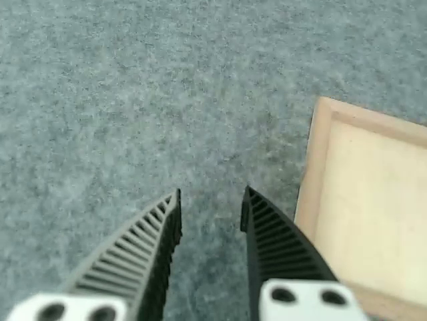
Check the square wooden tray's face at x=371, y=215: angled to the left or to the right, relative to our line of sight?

right

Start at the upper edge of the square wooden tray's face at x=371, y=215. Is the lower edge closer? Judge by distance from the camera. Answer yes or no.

yes

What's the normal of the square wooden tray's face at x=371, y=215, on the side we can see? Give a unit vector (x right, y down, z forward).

(0.11, -0.44, -0.89)

